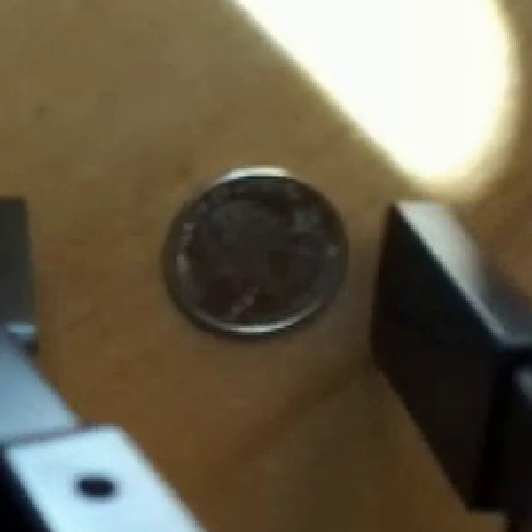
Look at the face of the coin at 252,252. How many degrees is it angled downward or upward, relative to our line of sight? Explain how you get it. Normal (right, down, forward): (0.17, 0.42, -0.89)
Result: down by 24°
